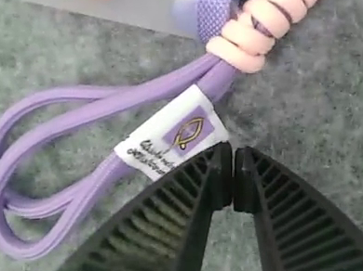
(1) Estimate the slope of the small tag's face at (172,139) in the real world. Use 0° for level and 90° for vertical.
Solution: 53°
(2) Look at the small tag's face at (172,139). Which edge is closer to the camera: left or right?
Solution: the left edge
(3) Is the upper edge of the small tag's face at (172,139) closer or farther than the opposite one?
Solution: closer
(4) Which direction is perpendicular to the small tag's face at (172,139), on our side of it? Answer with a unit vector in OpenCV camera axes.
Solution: (0.23, 0.70, -0.68)
